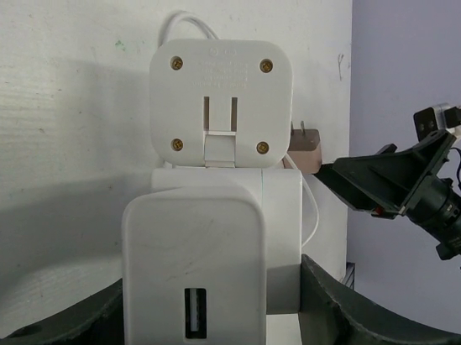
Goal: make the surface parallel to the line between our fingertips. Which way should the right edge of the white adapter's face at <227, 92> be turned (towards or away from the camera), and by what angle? turn it towards the camera by 2 degrees
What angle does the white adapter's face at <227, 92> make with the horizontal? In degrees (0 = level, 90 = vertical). 59 degrees
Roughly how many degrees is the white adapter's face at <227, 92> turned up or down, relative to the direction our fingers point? up by 45 degrees
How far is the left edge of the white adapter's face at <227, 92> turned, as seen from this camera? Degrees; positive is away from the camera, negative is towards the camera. 1
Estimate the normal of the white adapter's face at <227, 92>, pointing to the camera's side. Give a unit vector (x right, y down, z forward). (-0.01, -0.04, -1.00)
